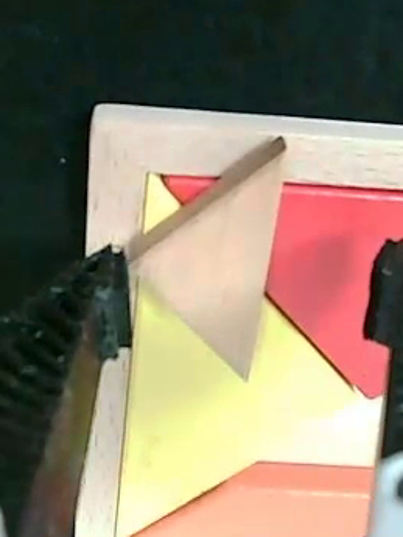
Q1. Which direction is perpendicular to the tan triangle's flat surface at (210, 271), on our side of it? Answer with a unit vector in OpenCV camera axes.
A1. [0.01, 0.59, -0.81]

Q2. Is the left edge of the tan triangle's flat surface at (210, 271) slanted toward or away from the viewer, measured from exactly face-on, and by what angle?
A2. Toward by 1 degree

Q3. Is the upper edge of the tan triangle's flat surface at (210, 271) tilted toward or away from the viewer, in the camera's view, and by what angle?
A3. Toward by 37 degrees

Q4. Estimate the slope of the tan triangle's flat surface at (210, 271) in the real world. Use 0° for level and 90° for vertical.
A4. 5 degrees

